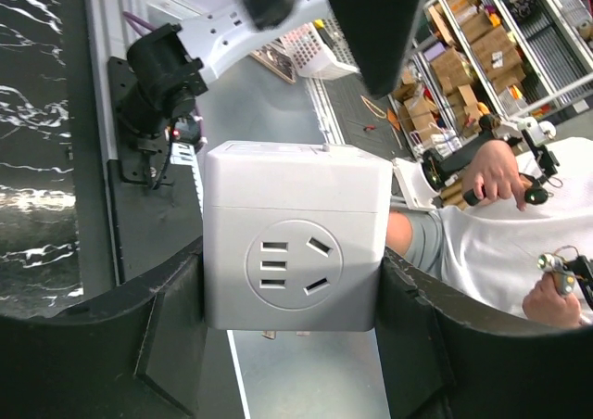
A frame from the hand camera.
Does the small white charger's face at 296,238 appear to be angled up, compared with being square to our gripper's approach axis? yes
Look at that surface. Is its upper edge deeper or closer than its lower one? closer
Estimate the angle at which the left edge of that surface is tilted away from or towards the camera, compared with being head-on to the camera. 3° towards
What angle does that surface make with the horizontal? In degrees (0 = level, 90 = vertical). 58°
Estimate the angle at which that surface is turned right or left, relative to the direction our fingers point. 3° right
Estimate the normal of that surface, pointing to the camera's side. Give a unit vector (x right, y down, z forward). x=0.04, y=0.24, z=-0.97
